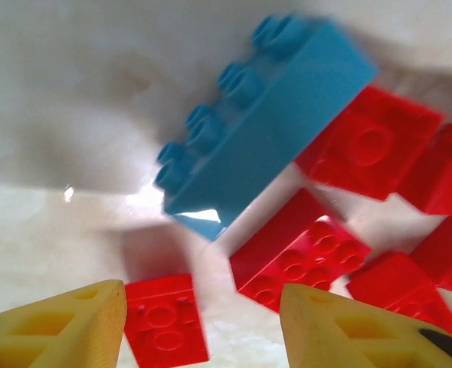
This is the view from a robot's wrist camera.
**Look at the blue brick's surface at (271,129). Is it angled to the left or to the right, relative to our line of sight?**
to the right

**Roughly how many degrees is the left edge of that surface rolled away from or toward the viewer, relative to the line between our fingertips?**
5 degrees toward the viewer

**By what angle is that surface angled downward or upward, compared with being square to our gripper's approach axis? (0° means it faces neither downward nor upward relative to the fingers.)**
3 degrees downward

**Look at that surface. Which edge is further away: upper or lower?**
the lower edge

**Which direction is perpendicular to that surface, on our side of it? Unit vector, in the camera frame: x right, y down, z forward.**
[0.16, 0.47, -0.87]

